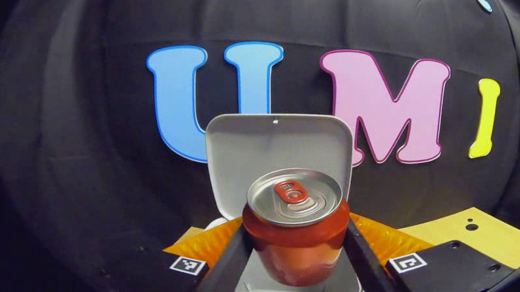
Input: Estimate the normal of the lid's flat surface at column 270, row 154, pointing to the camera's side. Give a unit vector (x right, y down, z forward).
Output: [-0.12, 0.29, -0.95]
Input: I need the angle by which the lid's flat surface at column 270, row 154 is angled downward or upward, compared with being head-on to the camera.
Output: down by 19°
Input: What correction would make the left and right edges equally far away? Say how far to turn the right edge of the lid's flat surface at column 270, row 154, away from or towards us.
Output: turn it away from us by 4°
